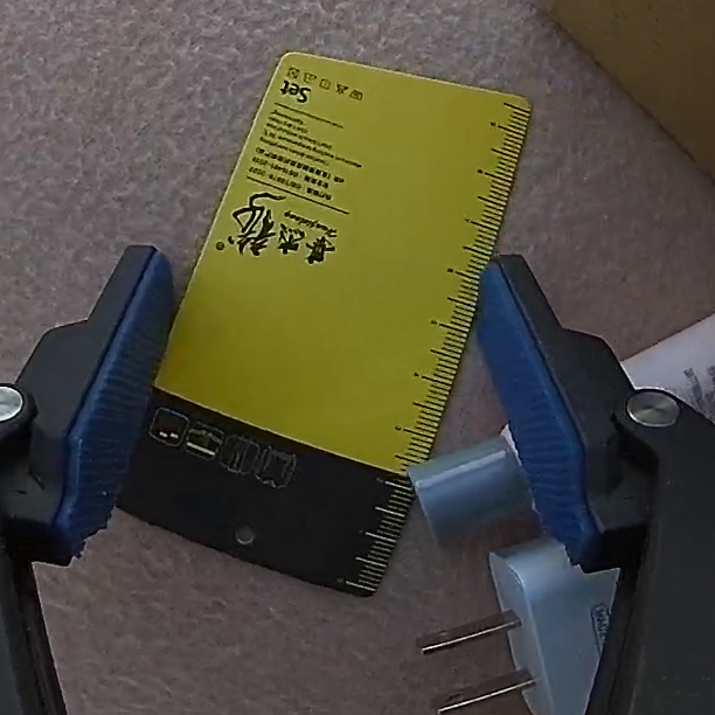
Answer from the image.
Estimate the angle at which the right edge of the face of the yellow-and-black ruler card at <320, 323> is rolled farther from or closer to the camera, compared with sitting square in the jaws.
0 deg.

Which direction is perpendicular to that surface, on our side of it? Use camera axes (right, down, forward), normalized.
(0.05, -0.03, -1.00)

